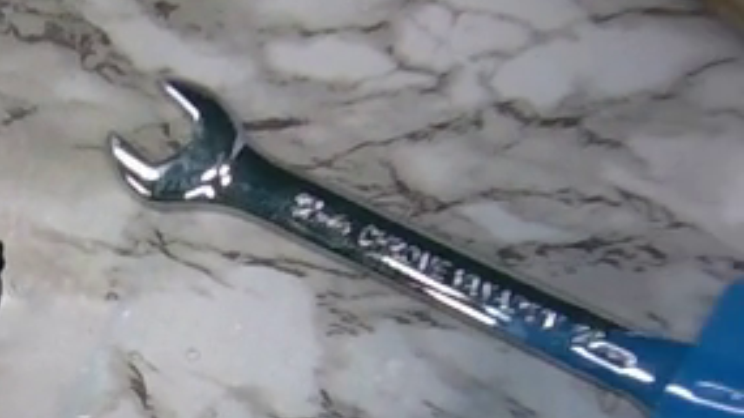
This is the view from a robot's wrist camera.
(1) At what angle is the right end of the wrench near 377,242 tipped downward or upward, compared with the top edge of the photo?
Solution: Downward by 26°.
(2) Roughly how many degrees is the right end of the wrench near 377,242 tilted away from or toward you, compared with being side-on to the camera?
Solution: Away from me by 5°.
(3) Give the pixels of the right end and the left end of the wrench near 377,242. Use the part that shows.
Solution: 669,383 and 119,118
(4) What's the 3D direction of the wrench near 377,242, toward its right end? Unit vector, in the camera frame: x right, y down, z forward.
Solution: x=0.88, y=0.47, z=0.07
